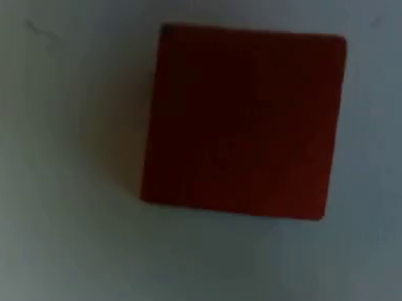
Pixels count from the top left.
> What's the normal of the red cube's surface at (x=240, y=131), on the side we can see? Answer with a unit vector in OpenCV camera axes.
(-0.01, -0.10, -1.00)
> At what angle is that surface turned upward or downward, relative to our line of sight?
7 degrees upward.
